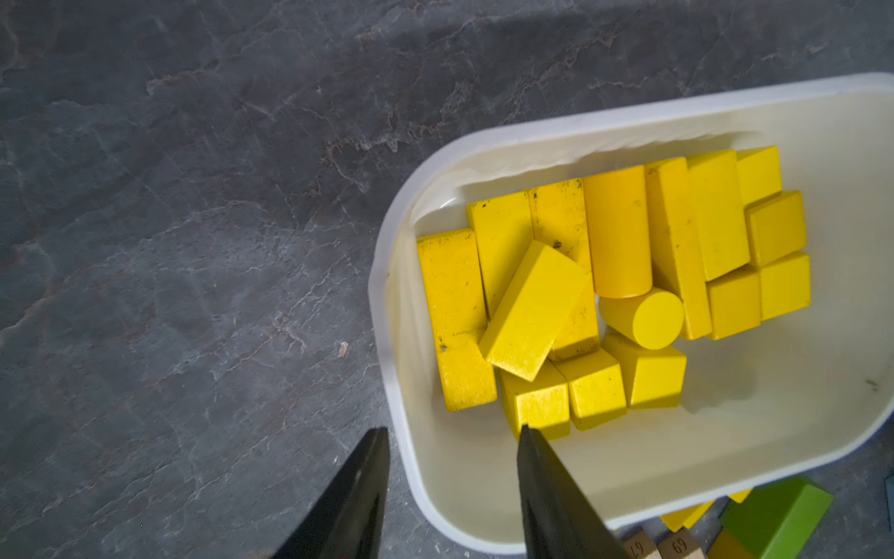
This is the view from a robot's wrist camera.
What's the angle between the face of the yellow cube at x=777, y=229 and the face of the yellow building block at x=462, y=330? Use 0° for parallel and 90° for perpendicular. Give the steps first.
Normal (right, down, forward): (0.11, 0.19, -0.98)
Other normal: (0.13, 0.21, -0.97)
Result: 2 degrees.
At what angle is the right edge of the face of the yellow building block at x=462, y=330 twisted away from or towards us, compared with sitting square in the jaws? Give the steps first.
Normal (right, down, forward): (0.13, 0.21, -0.97)
Line between the fingertips: (1.00, 0.00, -0.01)
Result: Away by 8 degrees.
